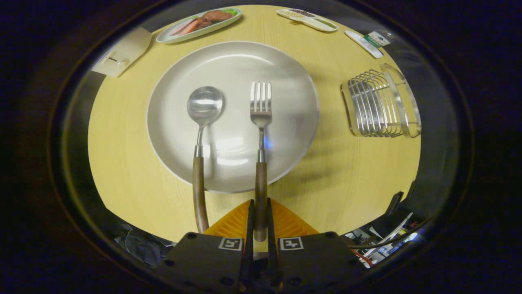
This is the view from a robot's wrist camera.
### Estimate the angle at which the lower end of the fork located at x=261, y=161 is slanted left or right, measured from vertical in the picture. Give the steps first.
Ends: lower x=261, y=241; upper x=261, y=81
Result: 0 deg

